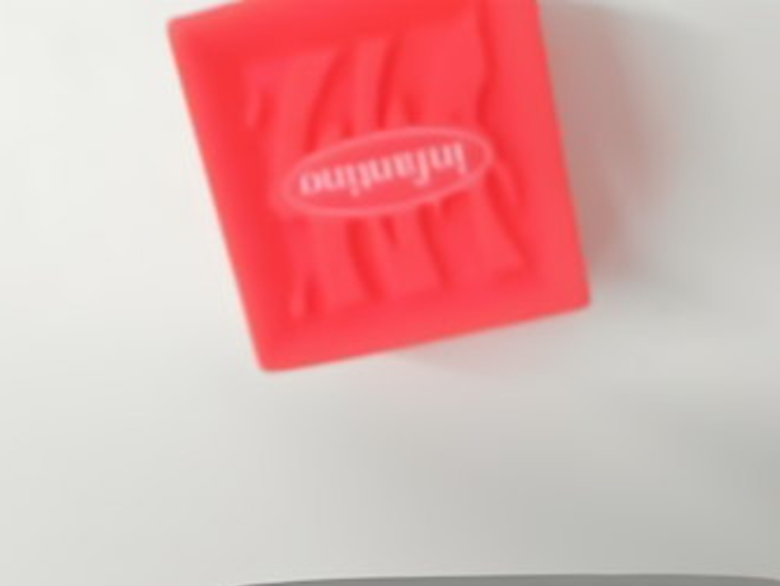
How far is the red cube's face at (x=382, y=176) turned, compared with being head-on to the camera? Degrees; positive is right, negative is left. -6
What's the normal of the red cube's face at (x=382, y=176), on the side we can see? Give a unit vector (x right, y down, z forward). [-0.10, 0.09, -0.99]
